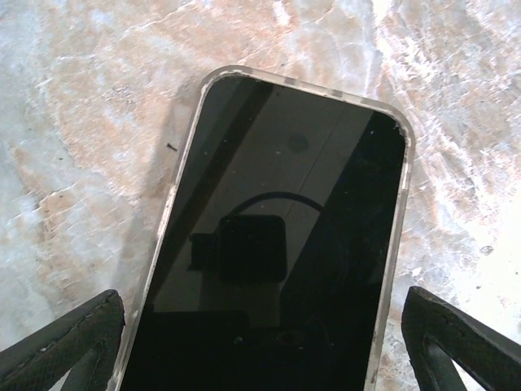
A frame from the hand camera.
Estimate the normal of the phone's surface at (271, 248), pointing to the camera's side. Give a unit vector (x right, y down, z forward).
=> x=0.05, y=-0.10, z=-0.99
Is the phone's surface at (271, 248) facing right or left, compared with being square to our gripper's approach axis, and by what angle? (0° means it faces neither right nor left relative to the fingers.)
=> Right by 4°
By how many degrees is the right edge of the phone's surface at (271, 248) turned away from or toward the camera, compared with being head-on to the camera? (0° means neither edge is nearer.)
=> Away by 5°
